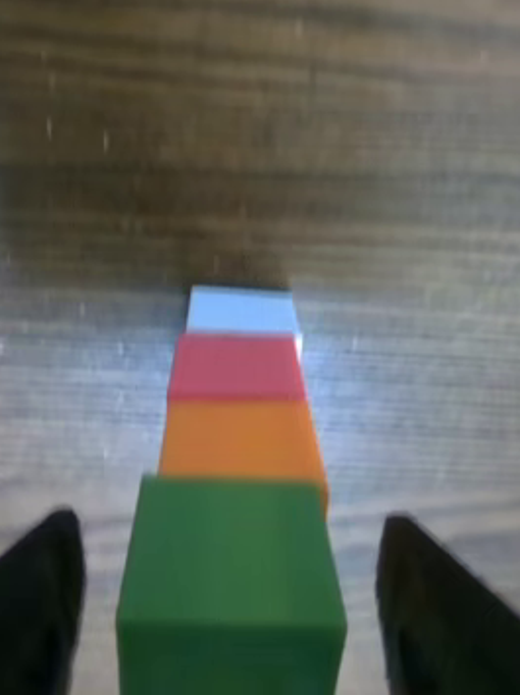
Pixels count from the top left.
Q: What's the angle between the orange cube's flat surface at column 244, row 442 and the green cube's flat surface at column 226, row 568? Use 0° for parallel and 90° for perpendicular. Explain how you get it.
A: Normal (right, down, forward): [0.06, -0.91, -0.42]
Other normal: [0.05, -0.90, -0.44]
Result: 1°
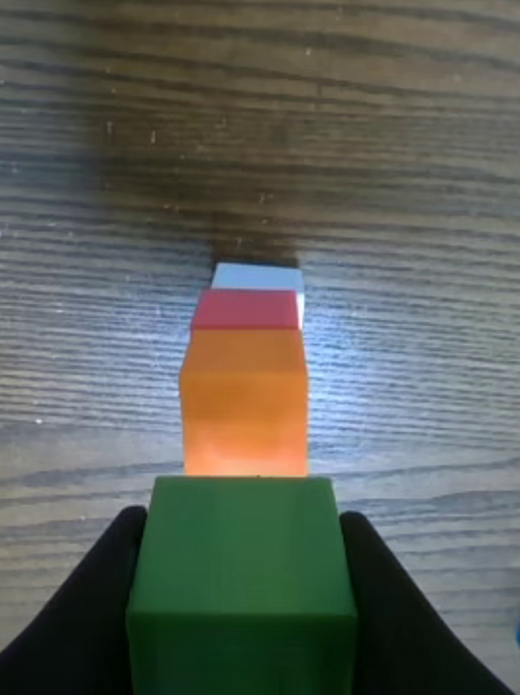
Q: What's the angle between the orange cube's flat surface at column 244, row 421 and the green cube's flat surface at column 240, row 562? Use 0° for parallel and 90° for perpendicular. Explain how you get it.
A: Normal (right, down, forward): [-0.05, 0.23, -0.97]
Other normal: [0.03, -0.86, -0.50]
Result: 73°
